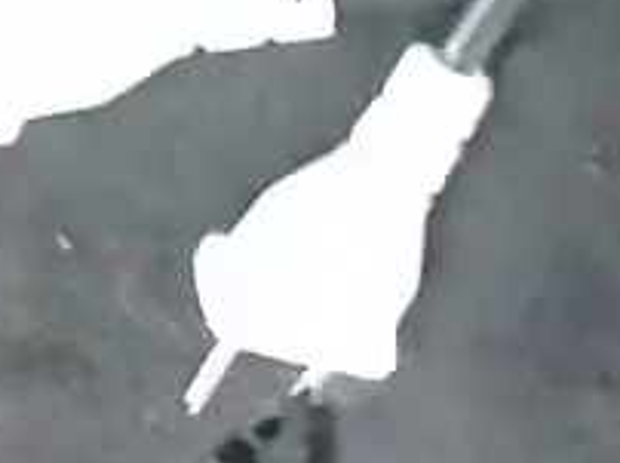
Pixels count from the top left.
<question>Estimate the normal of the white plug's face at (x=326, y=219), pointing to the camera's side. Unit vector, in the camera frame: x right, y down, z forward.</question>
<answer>x=-0.22, y=0.54, z=-0.81</answer>
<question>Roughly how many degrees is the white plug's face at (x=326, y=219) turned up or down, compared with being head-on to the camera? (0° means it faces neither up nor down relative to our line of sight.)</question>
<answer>33 degrees down</answer>
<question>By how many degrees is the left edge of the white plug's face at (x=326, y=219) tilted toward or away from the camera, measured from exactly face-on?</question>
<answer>14 degrees away</answer>
